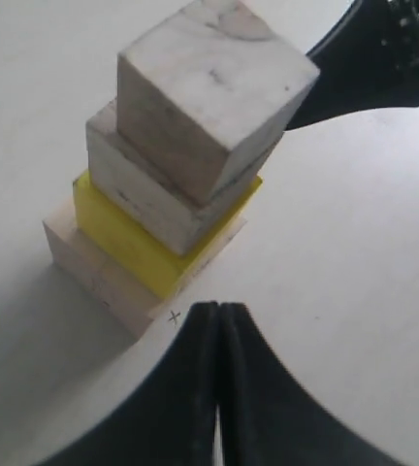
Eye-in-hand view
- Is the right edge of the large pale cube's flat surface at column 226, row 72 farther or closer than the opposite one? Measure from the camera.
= Farther
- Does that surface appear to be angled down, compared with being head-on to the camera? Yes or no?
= No
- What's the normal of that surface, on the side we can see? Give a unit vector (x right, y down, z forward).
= [0.21, -0.32, -0.92]
